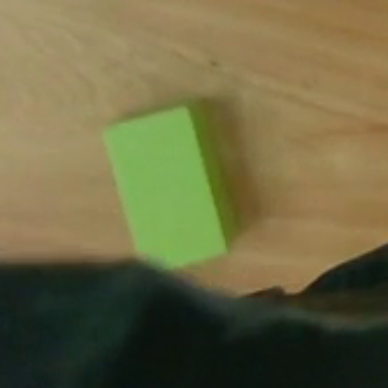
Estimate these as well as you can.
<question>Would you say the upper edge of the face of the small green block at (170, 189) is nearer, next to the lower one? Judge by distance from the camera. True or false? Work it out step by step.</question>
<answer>Normal (right, down, forward): (-0.15, 0.19, -0.97)
Result: True</answer>
